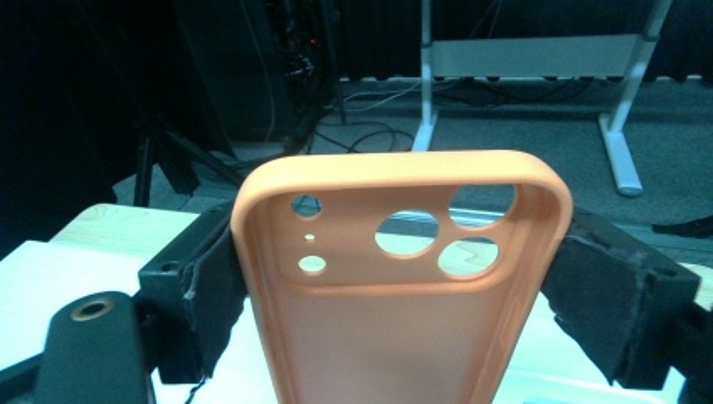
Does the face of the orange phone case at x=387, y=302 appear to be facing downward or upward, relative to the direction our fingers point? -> down
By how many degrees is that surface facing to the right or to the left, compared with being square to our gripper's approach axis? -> 0 degrees
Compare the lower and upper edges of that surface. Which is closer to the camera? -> upper
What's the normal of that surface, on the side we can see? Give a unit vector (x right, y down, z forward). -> (0.00, 0.47, -0.89)
